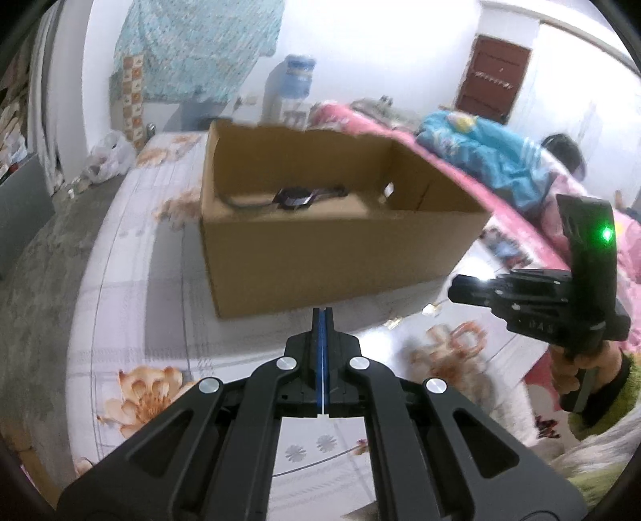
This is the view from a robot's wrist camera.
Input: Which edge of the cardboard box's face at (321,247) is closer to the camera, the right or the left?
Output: Left
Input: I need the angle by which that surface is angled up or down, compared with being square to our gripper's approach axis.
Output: Down by 35°
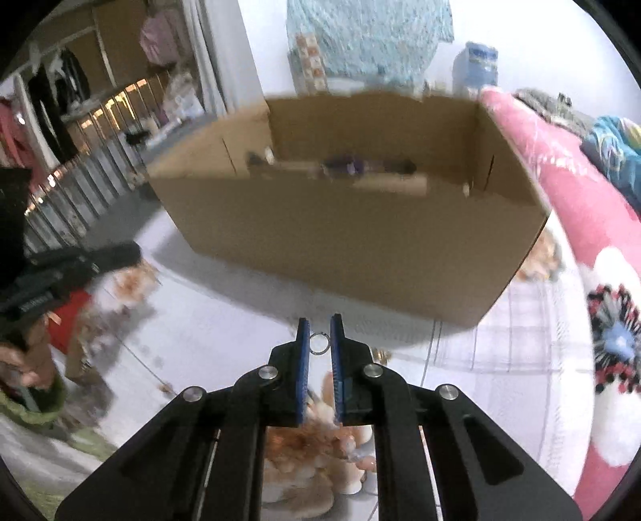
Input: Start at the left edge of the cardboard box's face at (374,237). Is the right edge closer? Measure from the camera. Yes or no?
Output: Yes
